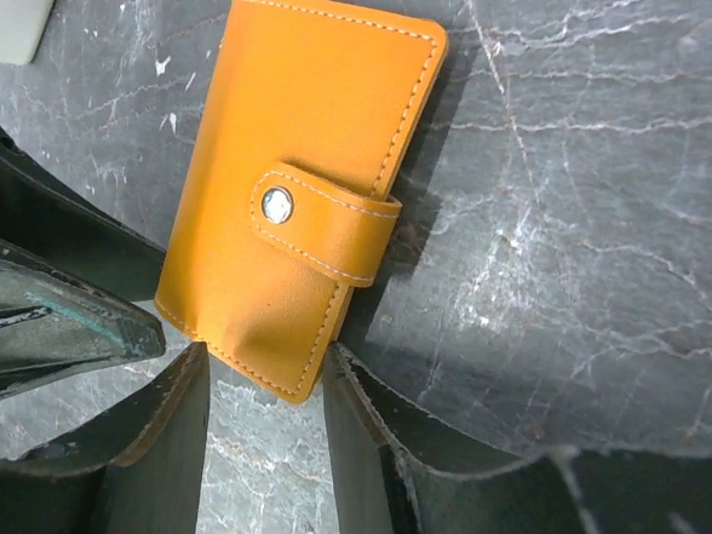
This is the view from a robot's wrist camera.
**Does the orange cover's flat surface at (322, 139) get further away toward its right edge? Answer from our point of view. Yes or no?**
no

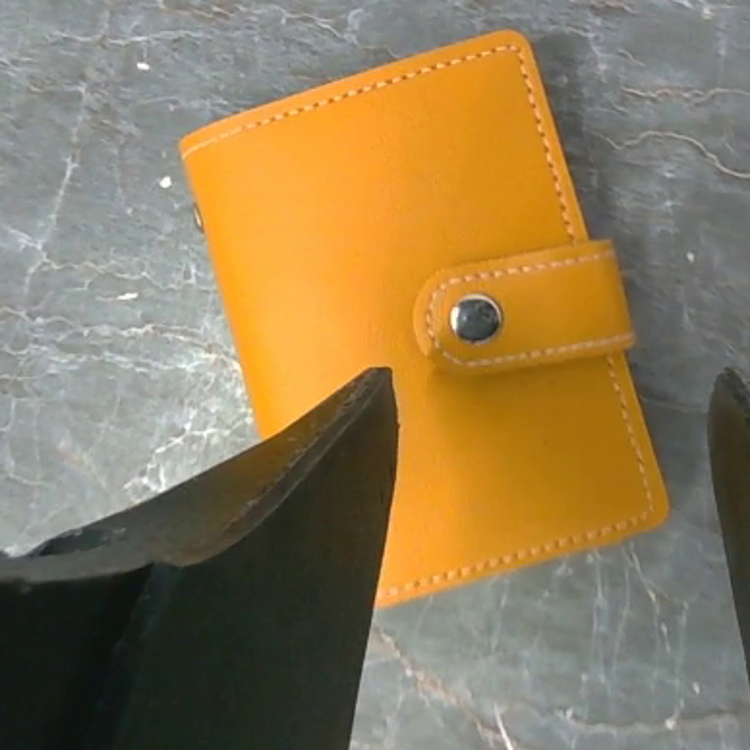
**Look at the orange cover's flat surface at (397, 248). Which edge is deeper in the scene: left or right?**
the left edge

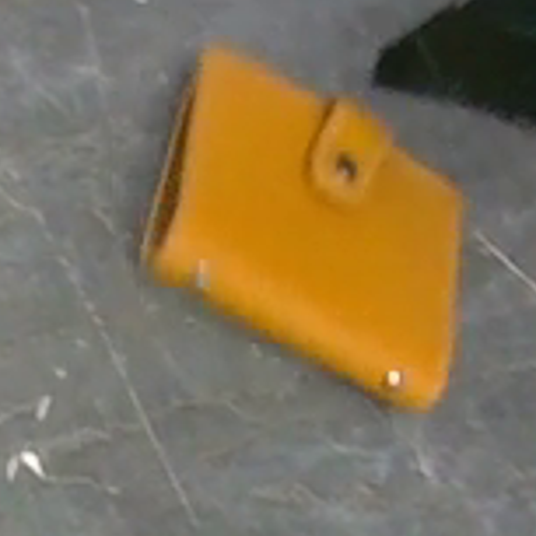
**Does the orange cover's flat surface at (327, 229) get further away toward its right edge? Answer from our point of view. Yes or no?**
yes

